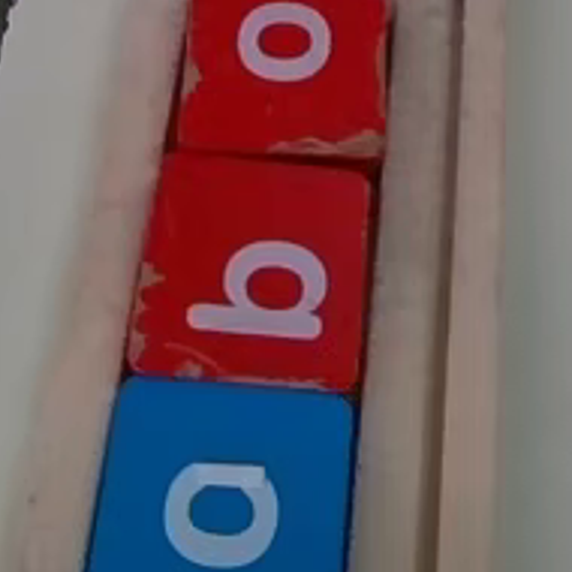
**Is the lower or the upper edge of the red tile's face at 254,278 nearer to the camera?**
Lower.

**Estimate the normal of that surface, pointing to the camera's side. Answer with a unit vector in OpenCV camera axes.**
[0.02, -0.29, -0.96]

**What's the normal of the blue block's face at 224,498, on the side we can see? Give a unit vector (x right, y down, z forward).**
[0.02, -0.30, -0.95]

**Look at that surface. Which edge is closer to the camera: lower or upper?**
Lower.

